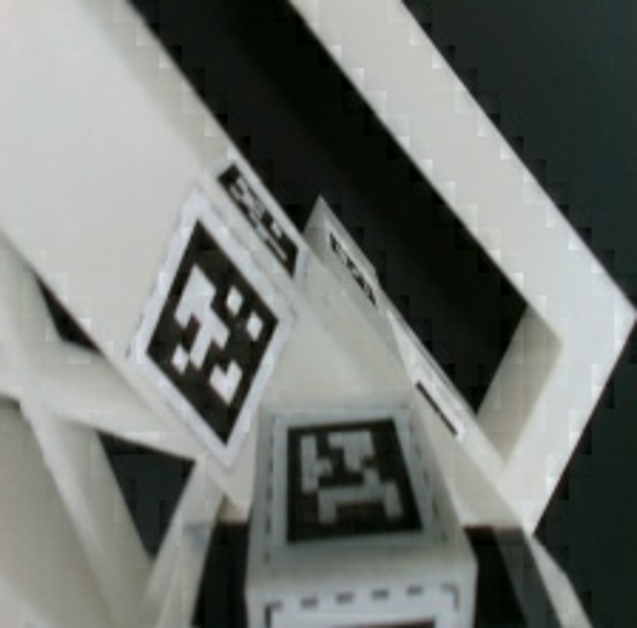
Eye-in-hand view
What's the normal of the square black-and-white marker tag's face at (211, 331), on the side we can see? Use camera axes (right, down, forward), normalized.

x=-0.04, y=0.28, z=-0.96

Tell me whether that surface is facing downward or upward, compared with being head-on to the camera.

Down

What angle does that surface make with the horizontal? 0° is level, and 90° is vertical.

3°

